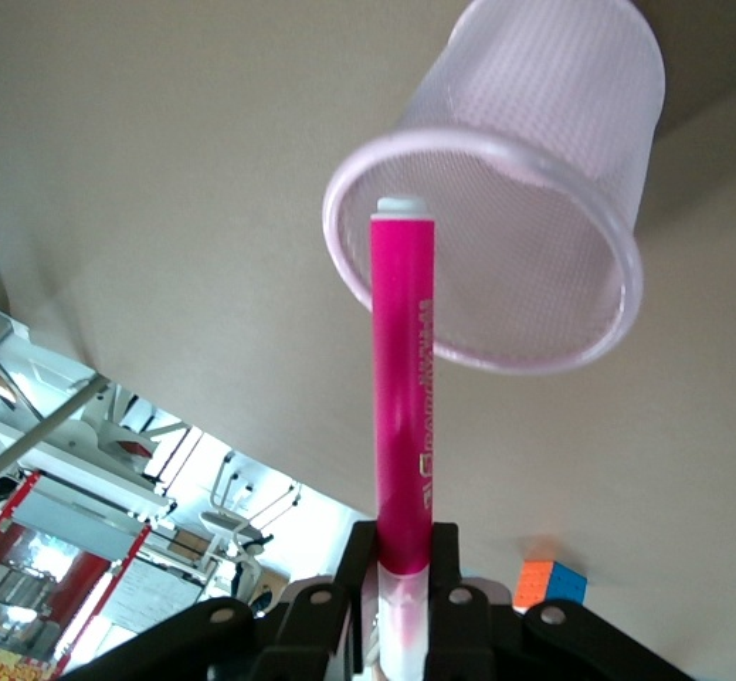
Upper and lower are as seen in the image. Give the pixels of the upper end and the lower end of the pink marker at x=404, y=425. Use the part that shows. x=404, y=197 and x=404, y=680
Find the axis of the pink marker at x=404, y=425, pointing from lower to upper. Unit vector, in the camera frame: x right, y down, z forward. (-0.02, -0.95, -0.30)
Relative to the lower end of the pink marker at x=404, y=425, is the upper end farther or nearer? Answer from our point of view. Nearer.
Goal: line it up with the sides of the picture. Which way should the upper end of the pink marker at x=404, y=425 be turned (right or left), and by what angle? 0 degrees.
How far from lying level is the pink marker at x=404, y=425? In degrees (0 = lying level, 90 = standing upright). 37 degrees.
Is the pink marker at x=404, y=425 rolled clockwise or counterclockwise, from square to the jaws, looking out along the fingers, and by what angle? 2 degrees clockwise.
